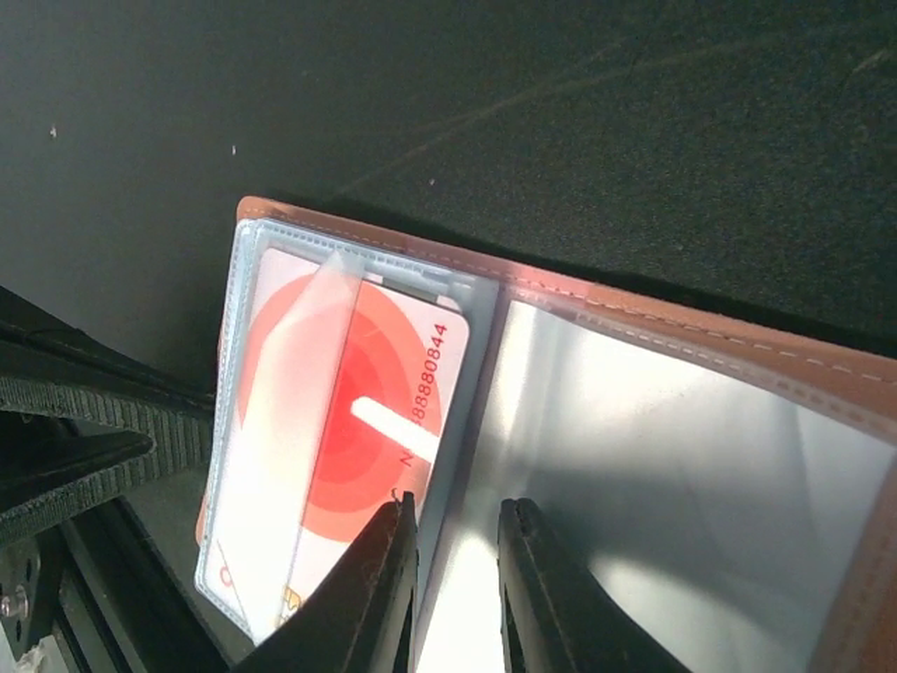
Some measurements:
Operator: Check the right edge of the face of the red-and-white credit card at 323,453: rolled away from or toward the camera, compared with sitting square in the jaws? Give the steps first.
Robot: Normal (right, down, forward): x=-0.53, y=0.04, z=-0.85
Line between the fingertips: x=1.00, y=-0.01, z=-0.01
Result: toward the camera
